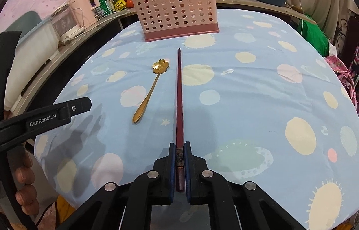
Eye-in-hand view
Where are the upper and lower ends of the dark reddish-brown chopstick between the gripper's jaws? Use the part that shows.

[179, 48] and [180, 192]

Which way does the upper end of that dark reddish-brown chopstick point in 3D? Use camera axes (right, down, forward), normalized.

x=0.00, y=-0.78, z=0.62

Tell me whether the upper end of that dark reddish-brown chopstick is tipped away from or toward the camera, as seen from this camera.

away

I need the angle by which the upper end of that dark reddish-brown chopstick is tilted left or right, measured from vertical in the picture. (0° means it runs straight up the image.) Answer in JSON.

{"direction": "none", "degrees": 0}

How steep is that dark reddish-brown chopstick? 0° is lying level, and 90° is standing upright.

2°

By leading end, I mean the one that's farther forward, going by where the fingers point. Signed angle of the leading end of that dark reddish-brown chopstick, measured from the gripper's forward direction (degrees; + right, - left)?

-1

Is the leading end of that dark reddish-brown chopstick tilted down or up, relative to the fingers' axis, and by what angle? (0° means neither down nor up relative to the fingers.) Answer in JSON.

{"direction": "up", "degrees": 36}

